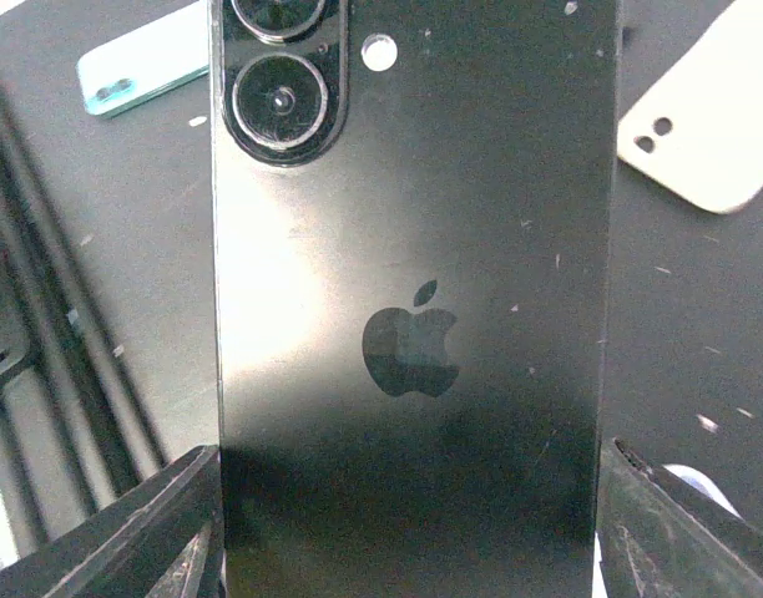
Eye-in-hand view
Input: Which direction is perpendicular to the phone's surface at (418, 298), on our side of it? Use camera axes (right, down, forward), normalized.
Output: x=-0.01, y=0.10, z=-1.00
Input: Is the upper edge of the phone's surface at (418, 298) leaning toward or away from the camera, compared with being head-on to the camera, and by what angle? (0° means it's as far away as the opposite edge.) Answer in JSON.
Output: {"direction": "toward", "degrees": 5}
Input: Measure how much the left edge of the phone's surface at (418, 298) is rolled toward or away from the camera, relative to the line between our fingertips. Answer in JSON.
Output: {"direction": "toward", "degrees": 2}
